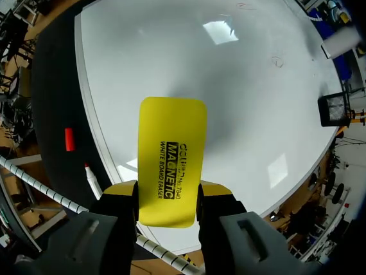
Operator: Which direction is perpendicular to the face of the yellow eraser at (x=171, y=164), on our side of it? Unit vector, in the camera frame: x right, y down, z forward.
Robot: [0.10, 0.03, -0.99]
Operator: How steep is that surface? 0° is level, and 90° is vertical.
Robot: 2 degrees
